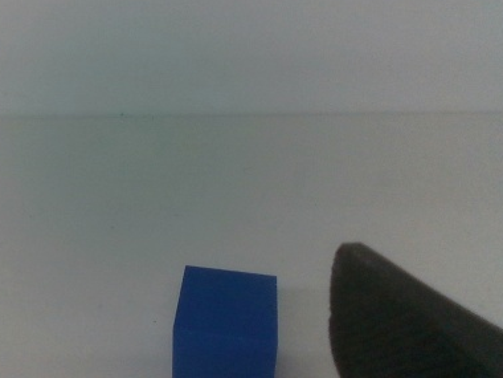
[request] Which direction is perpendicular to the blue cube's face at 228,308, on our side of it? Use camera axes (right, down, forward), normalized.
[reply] x=0.09, y=-0.85, z=-0.52
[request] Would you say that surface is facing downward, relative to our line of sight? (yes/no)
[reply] no
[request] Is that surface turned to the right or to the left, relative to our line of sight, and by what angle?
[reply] 7 degrees right
